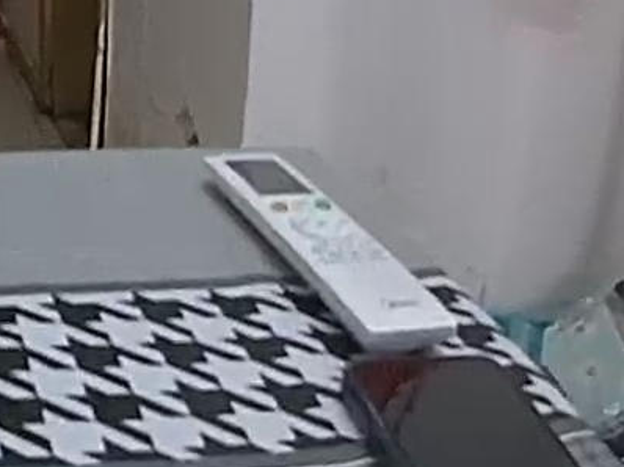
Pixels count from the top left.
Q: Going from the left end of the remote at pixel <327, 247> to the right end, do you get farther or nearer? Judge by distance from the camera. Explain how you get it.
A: Ends: right <433, 356>; left <216, 143>
Axis, left to right (right, down, forward): (0.48, 0.43, -0.76)
Result: nearer
